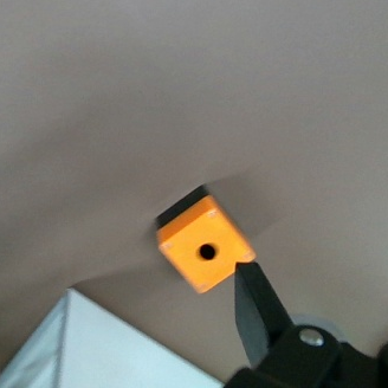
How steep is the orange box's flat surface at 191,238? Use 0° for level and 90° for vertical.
1 degree
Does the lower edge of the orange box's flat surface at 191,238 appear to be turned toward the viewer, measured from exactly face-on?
No
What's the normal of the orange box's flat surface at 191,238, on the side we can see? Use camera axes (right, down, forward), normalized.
x=0.14, y=0.43, z=-0.89
